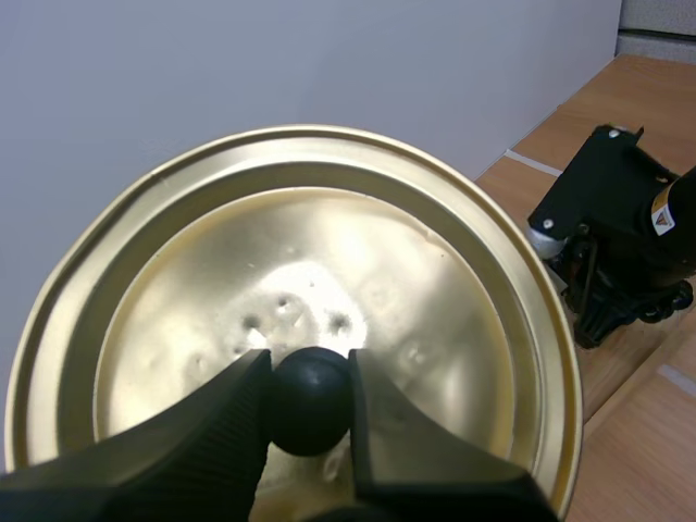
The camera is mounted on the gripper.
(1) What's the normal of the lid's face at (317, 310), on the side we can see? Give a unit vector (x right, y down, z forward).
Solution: (0.00, -0.18, -0.98)
